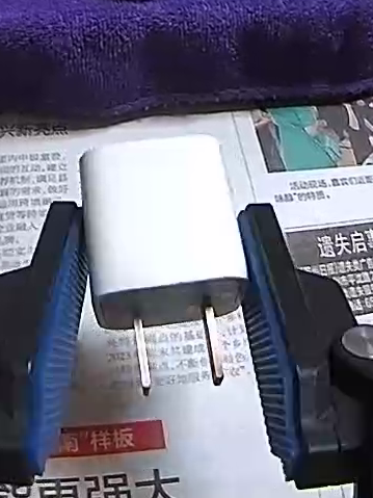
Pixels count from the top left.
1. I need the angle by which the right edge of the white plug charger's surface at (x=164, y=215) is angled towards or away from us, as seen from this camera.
5 degrees away from us.
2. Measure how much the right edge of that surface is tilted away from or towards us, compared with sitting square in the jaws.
4 degrees away from us.
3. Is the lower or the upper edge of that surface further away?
The upper edge.
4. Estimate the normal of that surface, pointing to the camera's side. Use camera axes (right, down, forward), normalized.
x=0.12, y=-0.34, z=-0.93
